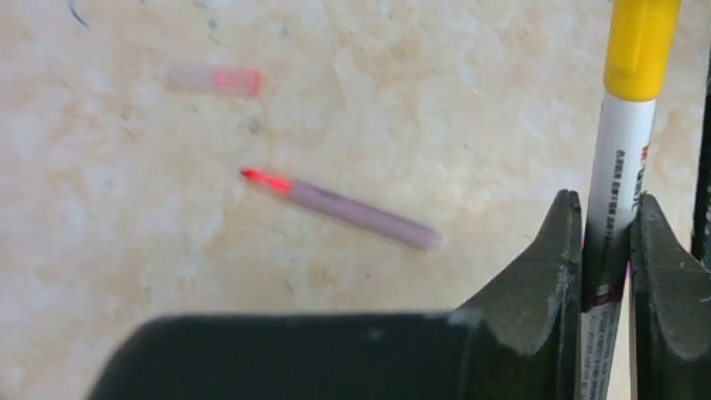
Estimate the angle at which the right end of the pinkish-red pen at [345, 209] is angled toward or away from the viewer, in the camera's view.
3 degrees toward

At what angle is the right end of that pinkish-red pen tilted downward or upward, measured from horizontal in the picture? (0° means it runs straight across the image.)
20 degrees down

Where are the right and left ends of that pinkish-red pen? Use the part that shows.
[439, 243] and [241, 171]

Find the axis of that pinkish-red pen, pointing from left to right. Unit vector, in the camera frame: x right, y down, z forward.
[0.92, 0.38, -0.05]

